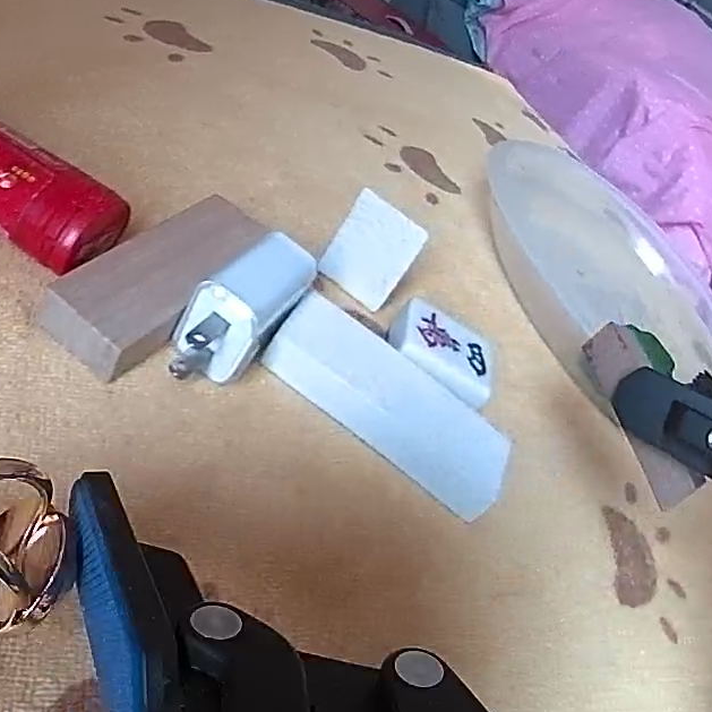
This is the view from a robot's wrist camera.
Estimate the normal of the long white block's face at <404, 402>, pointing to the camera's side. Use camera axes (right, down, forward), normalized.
(0.49, -0.63, -0.61)
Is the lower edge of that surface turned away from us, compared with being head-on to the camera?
No
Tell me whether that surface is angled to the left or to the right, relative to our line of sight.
Right
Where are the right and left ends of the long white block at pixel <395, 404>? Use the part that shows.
<502, 490> and <284, 321>
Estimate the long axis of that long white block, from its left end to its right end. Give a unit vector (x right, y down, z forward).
(0.82, 0.57, 0.06)
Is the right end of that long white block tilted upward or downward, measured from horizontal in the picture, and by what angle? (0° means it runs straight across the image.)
38 deg down
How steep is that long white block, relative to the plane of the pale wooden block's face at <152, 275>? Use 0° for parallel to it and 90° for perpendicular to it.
1 deg
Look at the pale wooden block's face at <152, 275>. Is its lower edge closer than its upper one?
Yes
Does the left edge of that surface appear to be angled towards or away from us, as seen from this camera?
Towards
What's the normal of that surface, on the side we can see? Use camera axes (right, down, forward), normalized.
(0.51, -0.62, -0.60)
